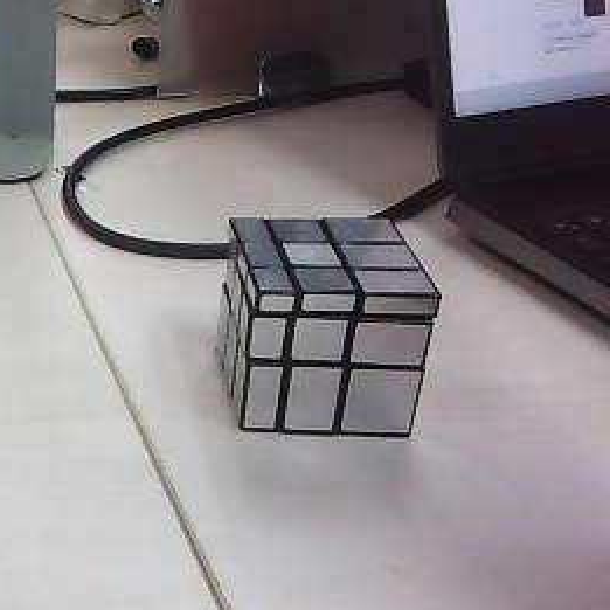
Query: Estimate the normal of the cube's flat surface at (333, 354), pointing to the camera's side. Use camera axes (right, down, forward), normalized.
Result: [0.20, 0.51, -0.84]
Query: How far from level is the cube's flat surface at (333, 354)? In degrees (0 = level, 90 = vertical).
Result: 90°.
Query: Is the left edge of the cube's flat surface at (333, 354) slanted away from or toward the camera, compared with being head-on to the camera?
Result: Toward.
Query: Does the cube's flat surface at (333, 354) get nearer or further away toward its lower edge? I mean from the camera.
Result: Further away.
